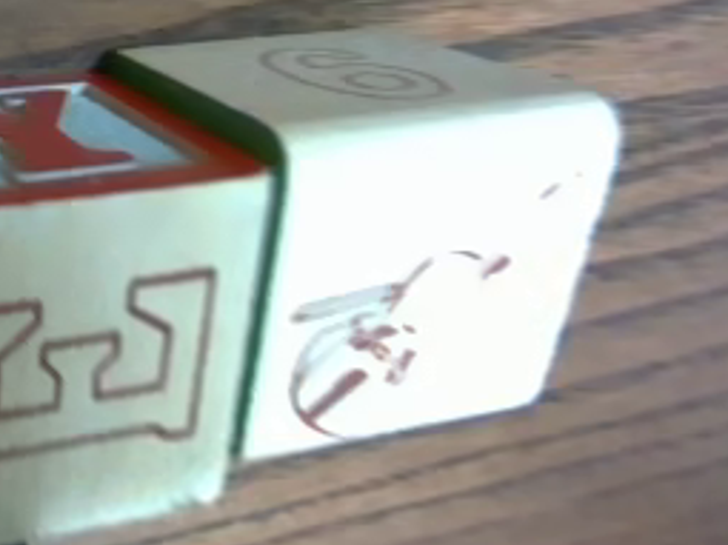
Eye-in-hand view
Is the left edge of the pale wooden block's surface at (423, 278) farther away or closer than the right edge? Closer
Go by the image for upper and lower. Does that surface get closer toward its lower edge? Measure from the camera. No
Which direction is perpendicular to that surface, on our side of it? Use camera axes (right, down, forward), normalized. x=0.59, y=0.42, z=-0.68
